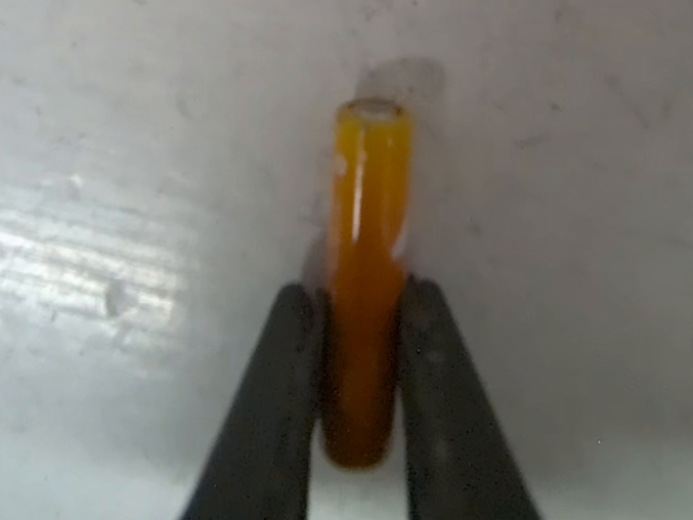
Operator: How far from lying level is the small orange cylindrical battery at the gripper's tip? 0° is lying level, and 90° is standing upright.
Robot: 1 degree
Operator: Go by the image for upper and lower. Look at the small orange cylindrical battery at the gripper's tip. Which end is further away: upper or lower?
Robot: the lower end
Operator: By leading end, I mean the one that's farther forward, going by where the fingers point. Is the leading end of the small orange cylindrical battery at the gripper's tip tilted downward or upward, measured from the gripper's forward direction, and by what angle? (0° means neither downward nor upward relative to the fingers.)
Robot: 68 degrees upward
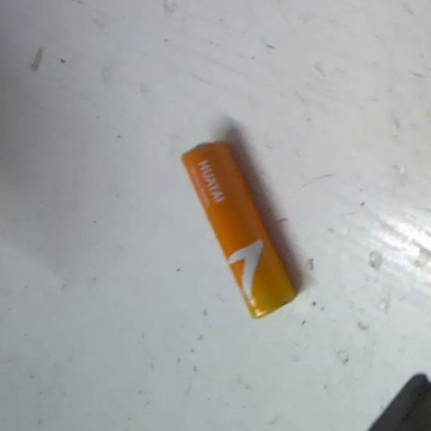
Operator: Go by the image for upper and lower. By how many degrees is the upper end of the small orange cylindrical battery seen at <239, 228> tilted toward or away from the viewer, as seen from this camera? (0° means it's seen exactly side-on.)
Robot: 5 degrees away from the viewer
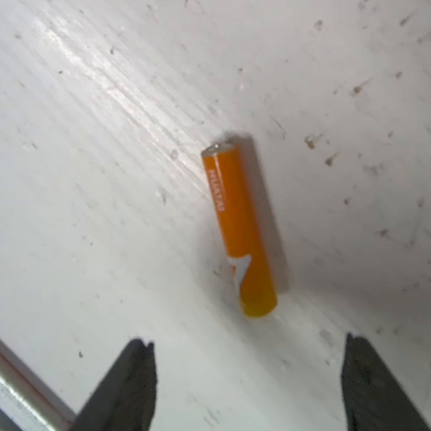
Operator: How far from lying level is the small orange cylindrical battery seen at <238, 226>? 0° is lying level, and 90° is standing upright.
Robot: 1 degree
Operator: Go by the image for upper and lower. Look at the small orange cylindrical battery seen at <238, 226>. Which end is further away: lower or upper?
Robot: the lower end
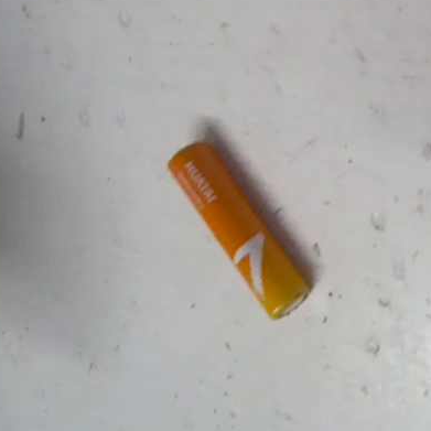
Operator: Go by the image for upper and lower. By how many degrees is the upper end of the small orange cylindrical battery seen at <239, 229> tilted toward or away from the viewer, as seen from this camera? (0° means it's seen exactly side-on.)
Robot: 16 degrees away from the viewer
